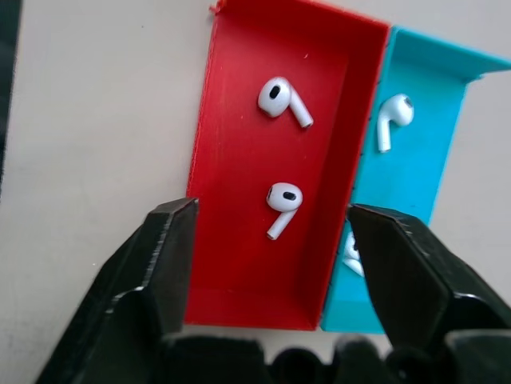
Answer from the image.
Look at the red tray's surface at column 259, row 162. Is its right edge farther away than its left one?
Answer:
Yes
